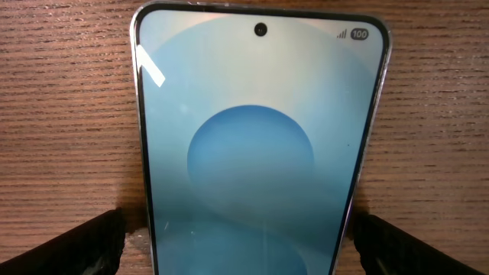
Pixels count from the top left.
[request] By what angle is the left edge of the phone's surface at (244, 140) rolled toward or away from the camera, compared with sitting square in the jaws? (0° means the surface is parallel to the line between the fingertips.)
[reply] 0 degrees
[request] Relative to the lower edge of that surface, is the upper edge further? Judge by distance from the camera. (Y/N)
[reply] N
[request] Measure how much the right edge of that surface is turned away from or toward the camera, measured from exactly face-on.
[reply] 0 degrees
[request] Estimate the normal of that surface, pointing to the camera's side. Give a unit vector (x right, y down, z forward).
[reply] (-0.01, 0.33, -0.94)
